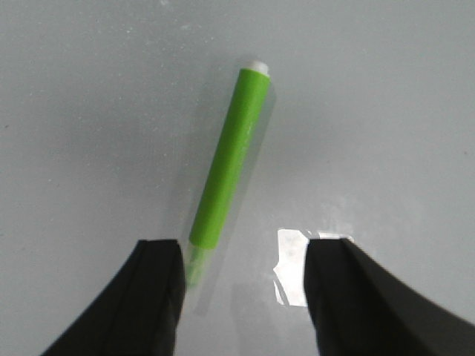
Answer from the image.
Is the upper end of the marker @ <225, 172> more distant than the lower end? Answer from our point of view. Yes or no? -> No
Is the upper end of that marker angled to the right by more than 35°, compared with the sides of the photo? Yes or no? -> No
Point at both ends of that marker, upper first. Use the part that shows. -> <258, 61> and <191, 284>
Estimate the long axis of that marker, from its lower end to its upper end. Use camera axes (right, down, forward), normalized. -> [0.29, -0.94, -0.15]
